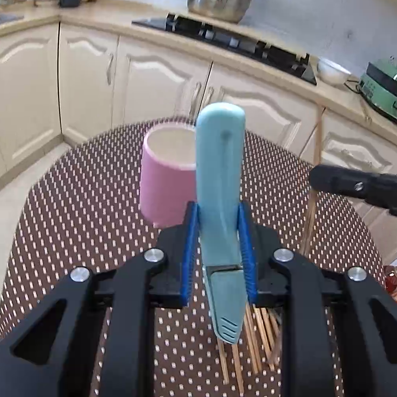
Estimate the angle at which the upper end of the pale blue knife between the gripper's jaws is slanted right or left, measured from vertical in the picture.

left by 4°

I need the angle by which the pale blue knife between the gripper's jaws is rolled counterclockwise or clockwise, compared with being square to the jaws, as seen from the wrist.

counterclockwise by 4°

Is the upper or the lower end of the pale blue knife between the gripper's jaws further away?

the lower end

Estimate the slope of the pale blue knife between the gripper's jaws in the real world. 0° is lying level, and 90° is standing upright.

61°

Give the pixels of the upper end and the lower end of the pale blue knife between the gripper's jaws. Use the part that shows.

(213, 103) and (228, 343)

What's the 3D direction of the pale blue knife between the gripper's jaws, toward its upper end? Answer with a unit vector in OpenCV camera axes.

(-0.08, -0.90, -0.43)

